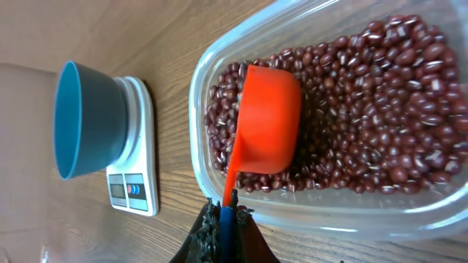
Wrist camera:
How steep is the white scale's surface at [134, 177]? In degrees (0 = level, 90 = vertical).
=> 5 degrees
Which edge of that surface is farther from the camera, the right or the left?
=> the left edge
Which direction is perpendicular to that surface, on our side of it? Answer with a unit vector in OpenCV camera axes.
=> x=-0.67, y=0.04, z=-0.74
